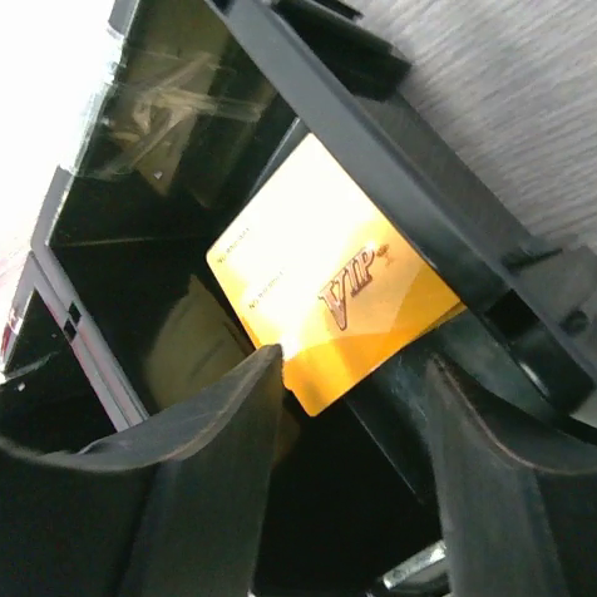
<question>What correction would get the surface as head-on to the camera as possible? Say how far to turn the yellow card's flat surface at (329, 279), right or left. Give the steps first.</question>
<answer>Normal (right, down, forward): [-0.62, 0.10, -0.78]
Result: turn it right by 35°</answer>
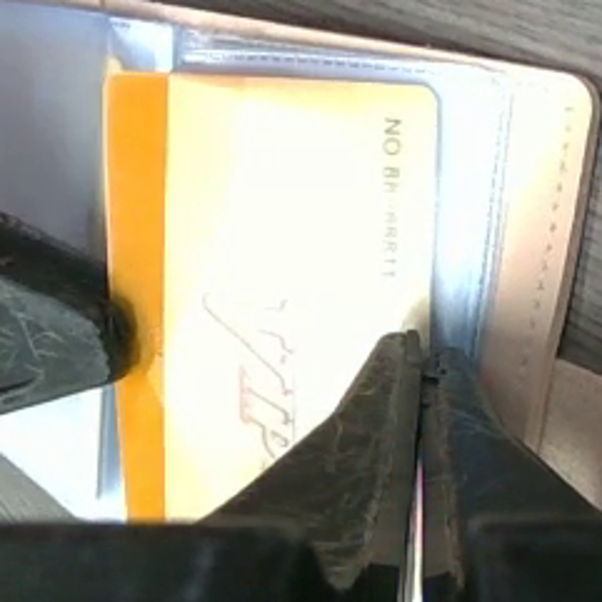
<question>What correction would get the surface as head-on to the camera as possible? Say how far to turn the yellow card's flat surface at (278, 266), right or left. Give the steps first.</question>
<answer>Normal (right, down, forward): [-0.52, 0.20, -0.83]
Result: turn it right by 33°</answer>
